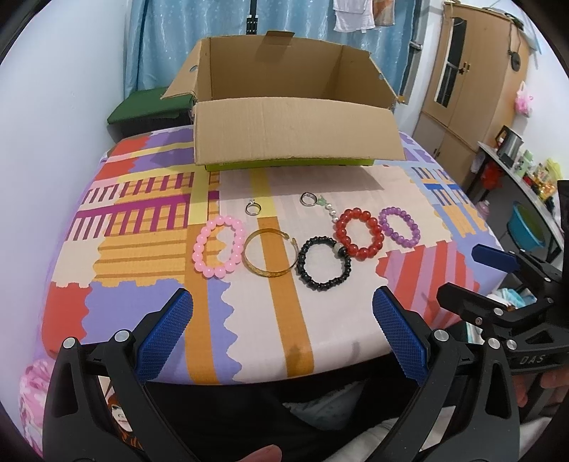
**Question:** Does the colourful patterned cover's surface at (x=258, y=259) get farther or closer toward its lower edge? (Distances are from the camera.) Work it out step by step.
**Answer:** Normal (right, down, forward): (0.09, -0.63, -0.77)
Result: Closer.

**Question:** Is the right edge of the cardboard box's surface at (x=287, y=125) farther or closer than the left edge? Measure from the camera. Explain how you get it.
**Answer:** Normal (right, down, forward): (0.19, -0.04, -0.98)
Result: Farther.

